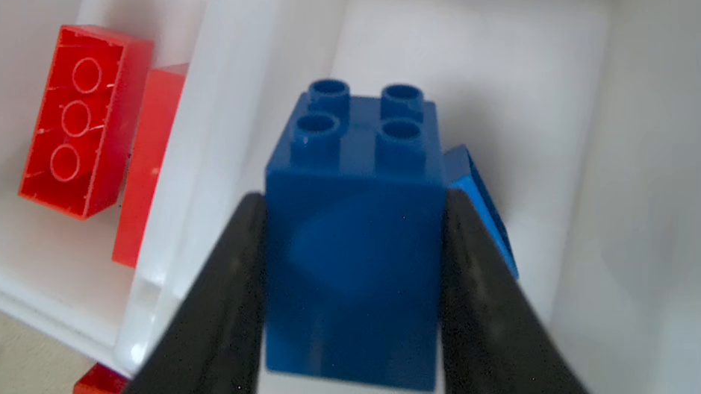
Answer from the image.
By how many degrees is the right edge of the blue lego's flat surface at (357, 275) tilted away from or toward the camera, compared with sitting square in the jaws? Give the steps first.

Normal (right, down, forward): (-0.07, 0.41, -0.91)
Line between the fingertips: (1.00, -0.01, 0.00)
Result: Toward by 4 degrees.

